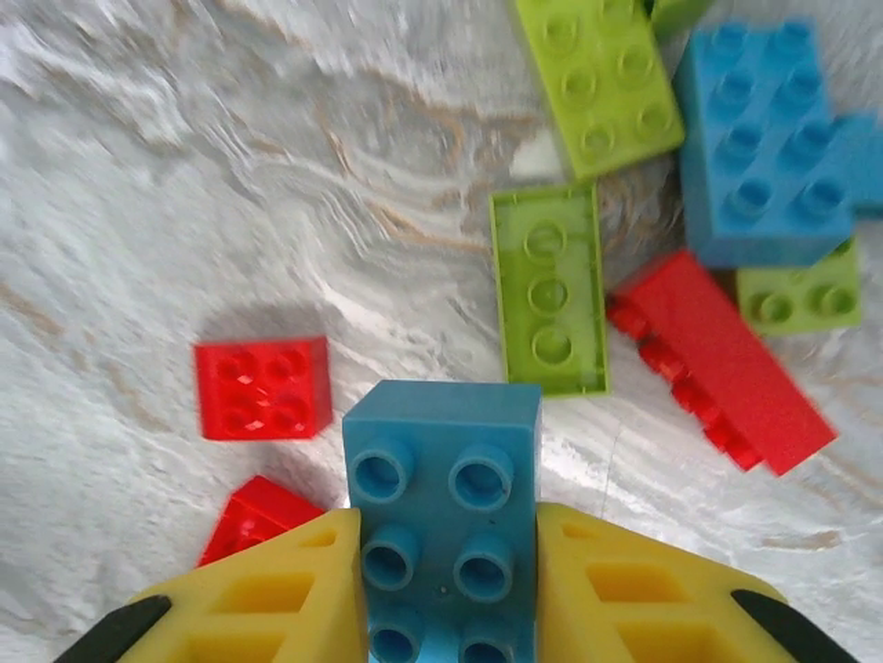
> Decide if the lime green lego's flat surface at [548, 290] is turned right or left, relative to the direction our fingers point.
left
